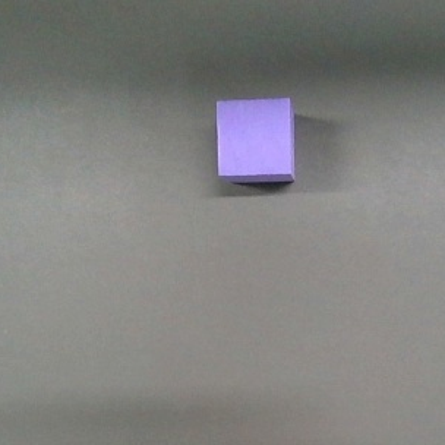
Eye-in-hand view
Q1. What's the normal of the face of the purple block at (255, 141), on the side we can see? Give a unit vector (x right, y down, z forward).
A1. (-0.20, -0.04, -0.98)

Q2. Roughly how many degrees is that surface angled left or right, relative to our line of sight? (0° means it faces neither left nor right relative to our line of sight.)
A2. left by 8 deg

